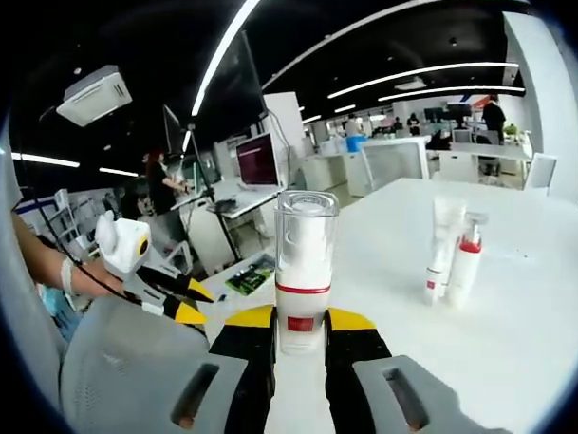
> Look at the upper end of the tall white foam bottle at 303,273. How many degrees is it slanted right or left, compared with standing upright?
right by 17°
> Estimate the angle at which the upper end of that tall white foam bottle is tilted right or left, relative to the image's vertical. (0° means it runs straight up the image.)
right by 4°
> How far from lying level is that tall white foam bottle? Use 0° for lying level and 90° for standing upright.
72°
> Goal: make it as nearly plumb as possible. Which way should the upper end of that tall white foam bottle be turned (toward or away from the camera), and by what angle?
turn it toward the camera by 6°
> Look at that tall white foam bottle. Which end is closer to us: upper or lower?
upper
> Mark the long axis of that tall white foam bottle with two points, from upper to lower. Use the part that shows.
307,191 and 297,353
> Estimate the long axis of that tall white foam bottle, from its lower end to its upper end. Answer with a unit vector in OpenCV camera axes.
[0.04, -0.98, -0.21]
